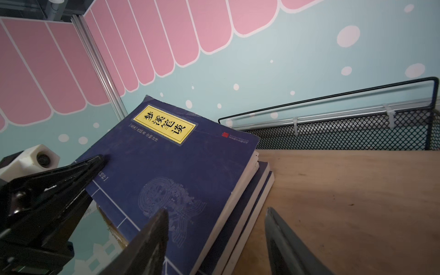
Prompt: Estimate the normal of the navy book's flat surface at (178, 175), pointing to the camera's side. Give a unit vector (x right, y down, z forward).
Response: (-0.12, -0.60, -0.79)

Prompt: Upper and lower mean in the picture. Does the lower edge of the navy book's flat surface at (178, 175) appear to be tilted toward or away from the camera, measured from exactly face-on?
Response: toward the camera

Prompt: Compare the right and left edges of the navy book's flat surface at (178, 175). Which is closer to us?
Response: the right edge

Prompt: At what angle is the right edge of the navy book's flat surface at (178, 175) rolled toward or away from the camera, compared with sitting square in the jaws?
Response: 8 deg toward the camera

